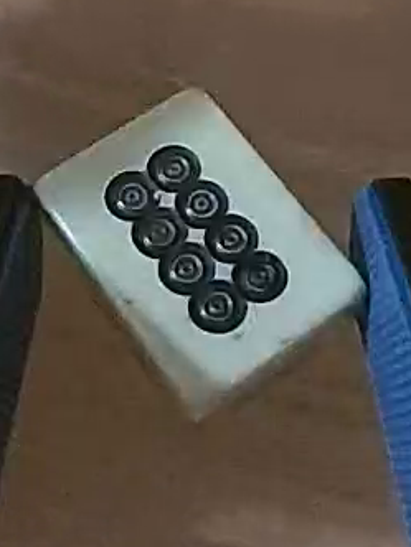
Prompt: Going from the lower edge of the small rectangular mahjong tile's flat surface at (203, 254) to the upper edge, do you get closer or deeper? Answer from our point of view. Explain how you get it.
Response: Normal (right, down, forward): x=-0.08, y=-0.29, z=-0.95
Result: deeper

